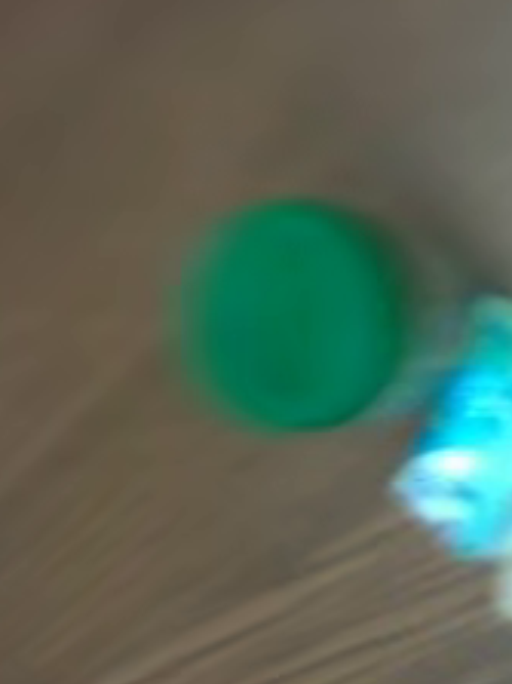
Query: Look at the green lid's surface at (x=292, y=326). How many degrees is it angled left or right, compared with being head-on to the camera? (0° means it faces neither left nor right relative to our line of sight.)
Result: Left by 29 degrees
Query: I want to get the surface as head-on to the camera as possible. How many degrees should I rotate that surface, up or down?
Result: Turn it up by 2 degrees
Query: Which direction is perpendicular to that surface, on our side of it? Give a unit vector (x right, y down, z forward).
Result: (-0.51, 0.04, -0.86)
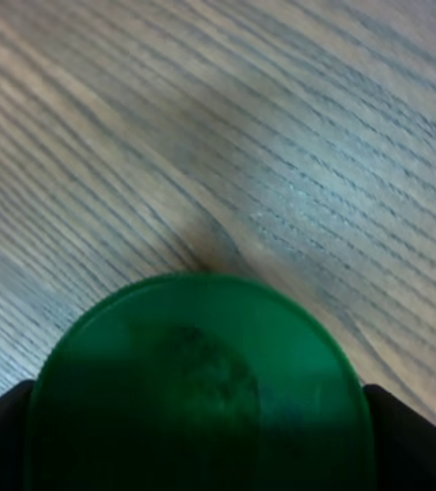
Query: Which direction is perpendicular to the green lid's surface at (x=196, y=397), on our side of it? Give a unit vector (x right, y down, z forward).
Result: (-0.01, -0.19, -0.98)
